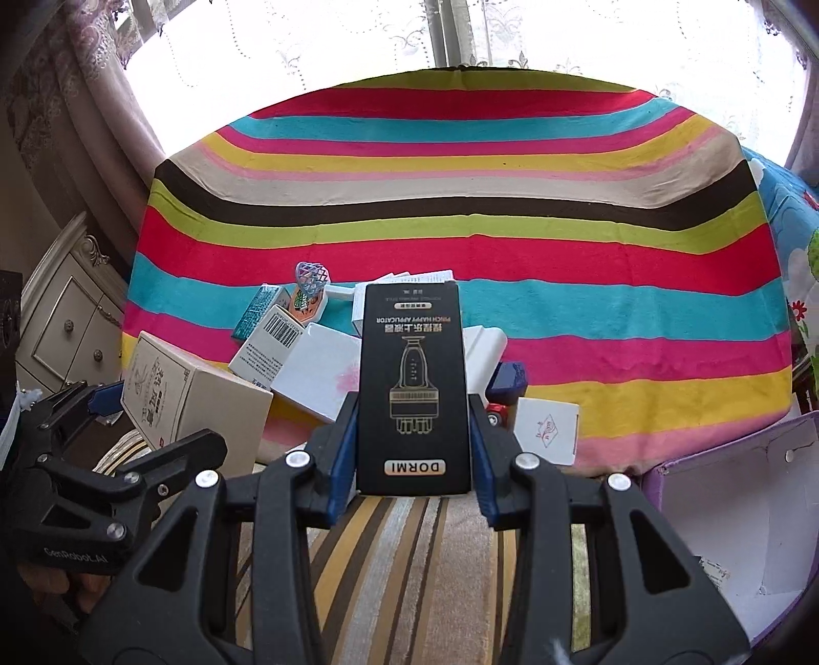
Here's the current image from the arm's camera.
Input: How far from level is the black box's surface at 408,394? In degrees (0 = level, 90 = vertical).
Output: 11°
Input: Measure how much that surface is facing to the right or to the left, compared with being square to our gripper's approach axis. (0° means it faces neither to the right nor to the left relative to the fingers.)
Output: To the left by 4°
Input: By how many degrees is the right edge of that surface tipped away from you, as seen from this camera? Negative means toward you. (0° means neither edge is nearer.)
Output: -4
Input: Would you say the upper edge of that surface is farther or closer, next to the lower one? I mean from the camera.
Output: Farther
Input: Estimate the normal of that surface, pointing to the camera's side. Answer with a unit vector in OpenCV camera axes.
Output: (-0.06, -0.42, -0.90)
